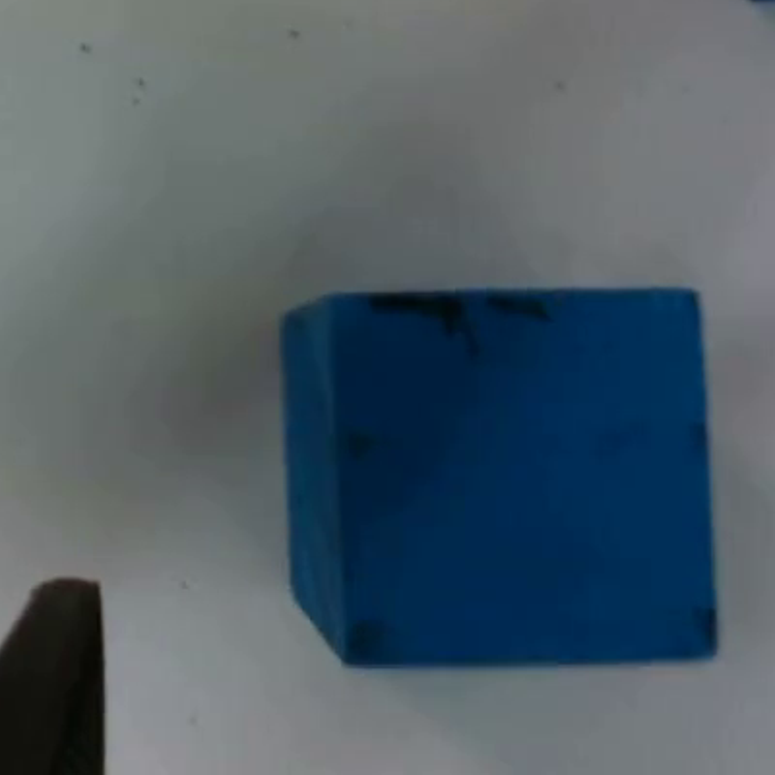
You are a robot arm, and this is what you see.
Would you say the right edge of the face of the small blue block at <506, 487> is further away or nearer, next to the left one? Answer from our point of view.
further away

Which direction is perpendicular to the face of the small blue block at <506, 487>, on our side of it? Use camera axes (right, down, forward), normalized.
(0.23, -0.01, -0.97)

